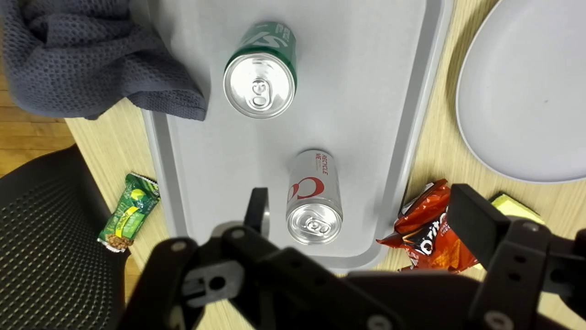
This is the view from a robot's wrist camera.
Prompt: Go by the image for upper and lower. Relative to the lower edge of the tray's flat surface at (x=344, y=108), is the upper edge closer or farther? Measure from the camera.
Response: closer

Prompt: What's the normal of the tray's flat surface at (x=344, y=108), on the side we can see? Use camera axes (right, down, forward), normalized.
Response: (-0.04, 0.54, -0.84)

